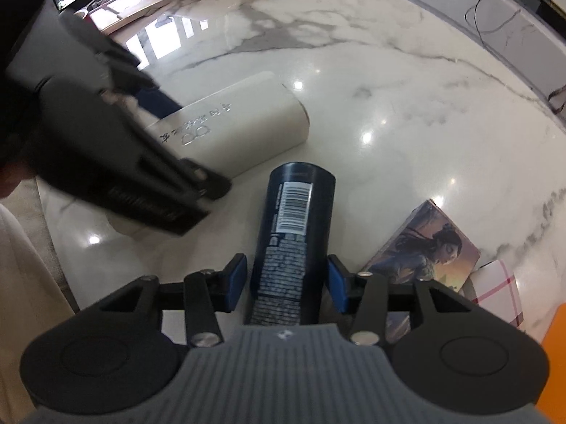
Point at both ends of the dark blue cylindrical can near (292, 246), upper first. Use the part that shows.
(303, 162) and (281, 329)
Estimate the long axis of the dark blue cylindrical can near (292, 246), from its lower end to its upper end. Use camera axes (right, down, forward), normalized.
x=0.14, y=-0.92, z=0.38
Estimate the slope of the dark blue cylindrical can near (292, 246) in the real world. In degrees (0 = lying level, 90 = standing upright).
2 deg
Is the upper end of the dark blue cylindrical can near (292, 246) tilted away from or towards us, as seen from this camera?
away
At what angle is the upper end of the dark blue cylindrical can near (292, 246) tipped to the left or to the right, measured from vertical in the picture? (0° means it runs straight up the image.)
right by 8 deg
